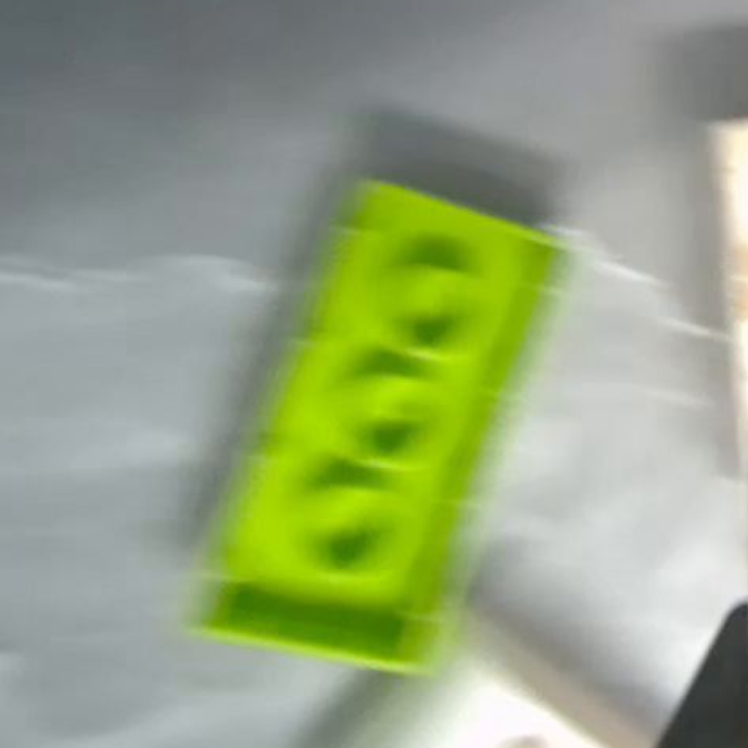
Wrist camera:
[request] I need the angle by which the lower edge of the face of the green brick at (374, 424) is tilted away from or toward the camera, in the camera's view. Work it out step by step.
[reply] Normal (right, down, forward): [-0.12, 0.22, -0.97]
Result: away from the camera by 15°
